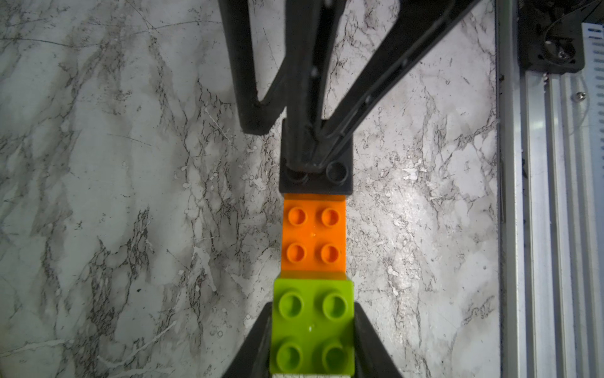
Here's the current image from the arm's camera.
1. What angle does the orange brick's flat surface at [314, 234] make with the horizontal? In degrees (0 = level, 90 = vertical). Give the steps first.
Normal (right, down, forward): (-0.02, -0.17, -0.98)
Up: (0.01, -0.19, -0.98)
Result: 2 degrees
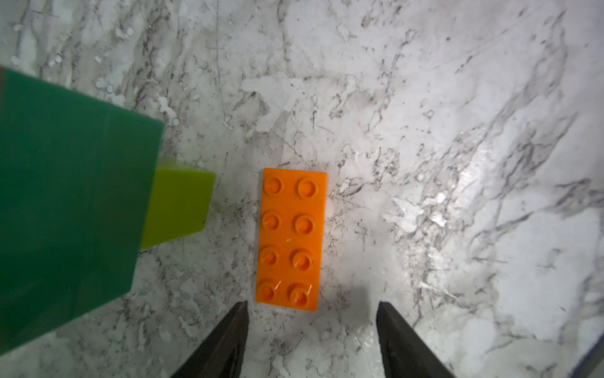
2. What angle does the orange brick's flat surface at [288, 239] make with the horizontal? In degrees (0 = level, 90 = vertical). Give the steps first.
Normal (right, down, forward): (-0.14, 0.03, -0.99)
Up: (-0.14, 0.04, -0.99)
Result: 0 degrees
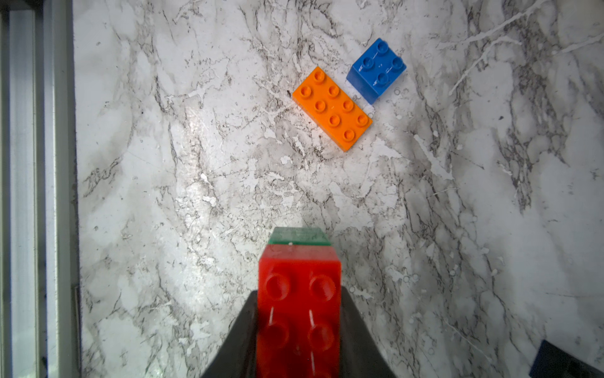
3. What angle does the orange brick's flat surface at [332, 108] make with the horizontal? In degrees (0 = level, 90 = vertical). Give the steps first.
Normal (right, down, forward): (0.05, -0.01, -1.00)
Up: (0.06, -0.01, -1.00)
Result: 0 degrees
